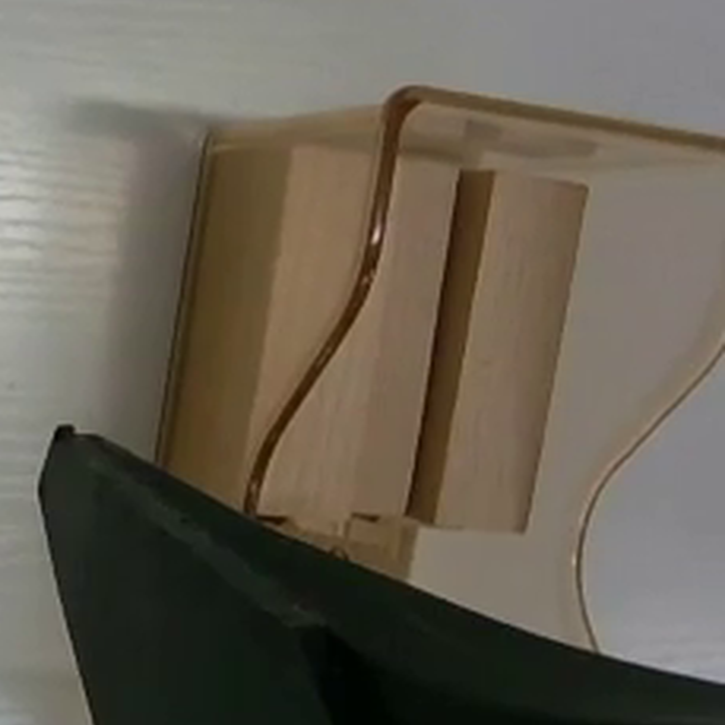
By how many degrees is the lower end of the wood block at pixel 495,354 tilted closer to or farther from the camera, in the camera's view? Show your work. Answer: Ends: lower 463,532; upper 526,173
Axis, upper to lower (right, down, forward): x=-0.16, y=0.99, z=0.04
Result: 1° farther
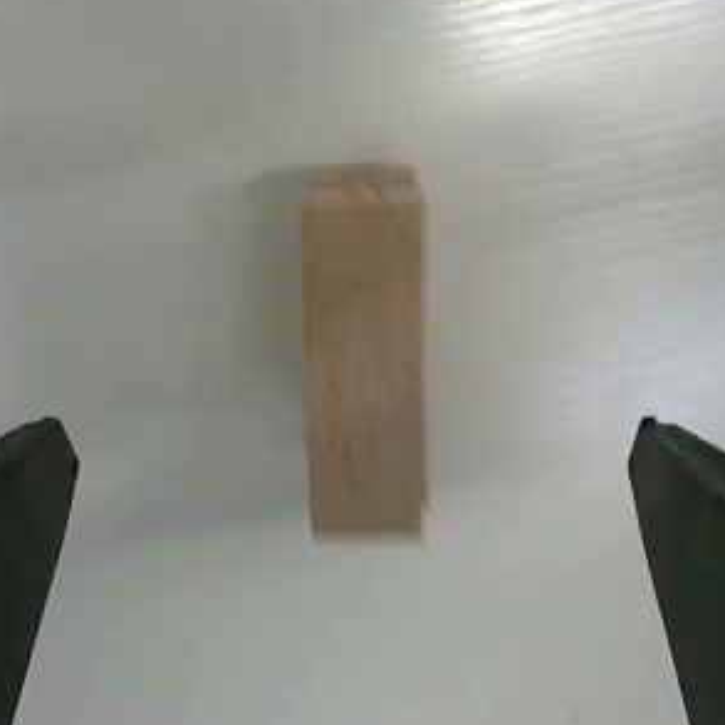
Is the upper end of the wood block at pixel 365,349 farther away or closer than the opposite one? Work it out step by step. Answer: Ends: upper 357,166; lower 373,534
Axis, lower to upper (right, down, forward): x=-0.04, y=-0.96, z=-0.29
Result: closer
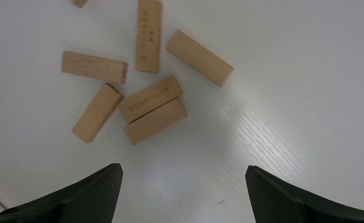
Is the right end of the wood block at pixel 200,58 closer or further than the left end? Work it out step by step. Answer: Ends: right 227,77; left 171,38
Axis, left to right (right, down, forward): x=0.81, y=0.57, z=-0.07
Result: closer
